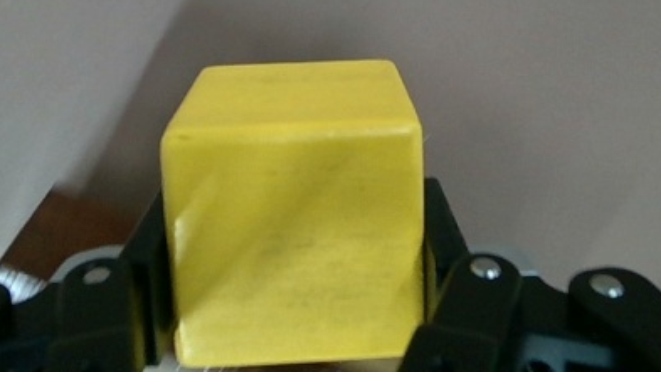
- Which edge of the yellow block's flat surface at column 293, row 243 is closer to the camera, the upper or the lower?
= the upper edge
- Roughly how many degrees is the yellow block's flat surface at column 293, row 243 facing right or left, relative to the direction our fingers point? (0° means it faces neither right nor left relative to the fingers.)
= right by 2 degrees
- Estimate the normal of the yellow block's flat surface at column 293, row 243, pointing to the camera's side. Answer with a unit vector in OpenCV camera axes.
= x=0.03, y=0.37, z=-0.93
